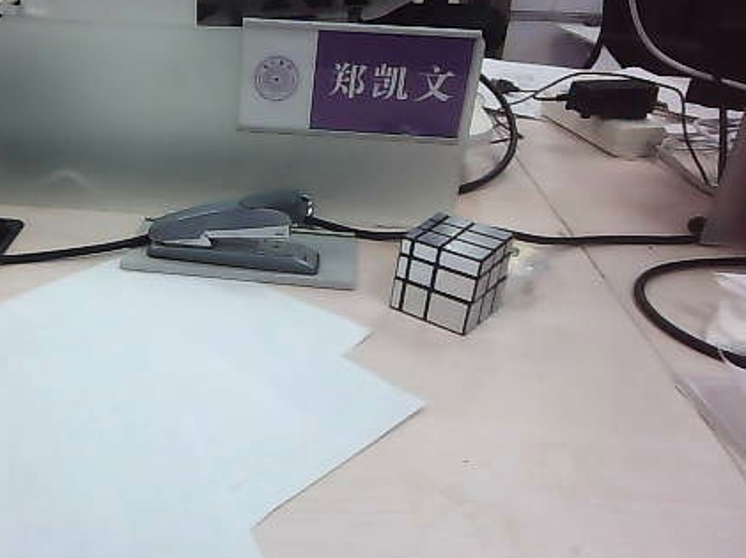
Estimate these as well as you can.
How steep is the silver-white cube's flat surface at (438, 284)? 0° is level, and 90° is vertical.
87°
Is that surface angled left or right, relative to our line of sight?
left
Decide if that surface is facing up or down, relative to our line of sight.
down
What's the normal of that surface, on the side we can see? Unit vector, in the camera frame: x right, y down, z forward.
x=-0.50, y=0.31, z=-0.81
